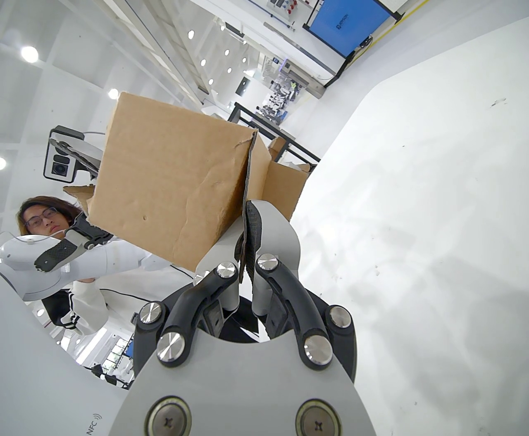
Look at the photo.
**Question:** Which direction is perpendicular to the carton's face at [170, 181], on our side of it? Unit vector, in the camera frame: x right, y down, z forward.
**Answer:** x=-0.12, y=0.09, z=-0.99

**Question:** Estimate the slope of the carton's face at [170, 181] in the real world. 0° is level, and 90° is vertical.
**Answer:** 73 degrees

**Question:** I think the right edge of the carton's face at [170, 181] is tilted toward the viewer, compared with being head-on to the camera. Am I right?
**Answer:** yep

